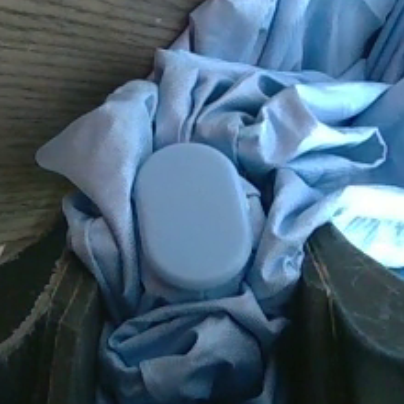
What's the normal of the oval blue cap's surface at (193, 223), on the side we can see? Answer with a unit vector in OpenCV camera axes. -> (0.03, -0.39, -0.92)
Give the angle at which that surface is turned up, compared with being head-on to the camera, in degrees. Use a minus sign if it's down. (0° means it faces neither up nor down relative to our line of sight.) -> 21
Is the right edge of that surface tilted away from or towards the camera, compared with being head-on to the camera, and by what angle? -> Away by 1 degree
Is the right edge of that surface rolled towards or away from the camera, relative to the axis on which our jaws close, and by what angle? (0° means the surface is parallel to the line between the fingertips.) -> Away by 2 degrees
